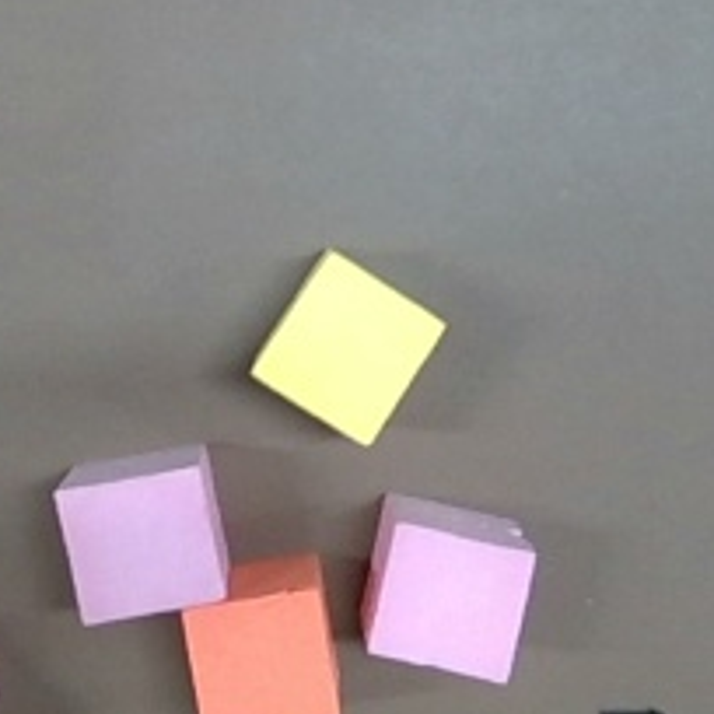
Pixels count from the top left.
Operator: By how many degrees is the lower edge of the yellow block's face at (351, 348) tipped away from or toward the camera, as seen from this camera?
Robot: away by 7°
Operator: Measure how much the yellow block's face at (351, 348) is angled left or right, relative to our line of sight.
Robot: right by 1°
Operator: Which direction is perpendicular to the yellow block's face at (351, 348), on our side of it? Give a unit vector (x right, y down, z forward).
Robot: (0.02, 0.13, -0.99)
